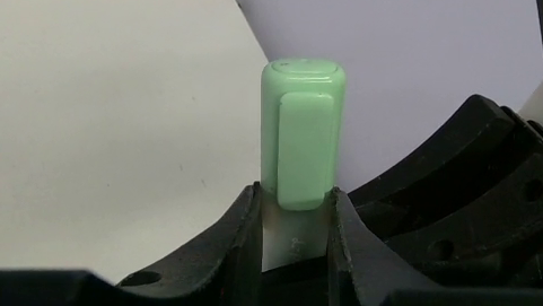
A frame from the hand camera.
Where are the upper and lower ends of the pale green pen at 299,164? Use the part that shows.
306,58 and 292,272
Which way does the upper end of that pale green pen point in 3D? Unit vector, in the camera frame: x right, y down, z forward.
[0.02, -0.83, -0.56]
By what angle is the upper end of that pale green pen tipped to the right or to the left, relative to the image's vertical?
4° right
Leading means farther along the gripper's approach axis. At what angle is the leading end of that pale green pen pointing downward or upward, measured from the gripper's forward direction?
72° up
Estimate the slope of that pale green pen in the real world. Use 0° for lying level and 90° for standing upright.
45°
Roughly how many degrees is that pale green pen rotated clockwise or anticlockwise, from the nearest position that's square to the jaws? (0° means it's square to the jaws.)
4° clockwise
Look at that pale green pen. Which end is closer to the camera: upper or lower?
upper
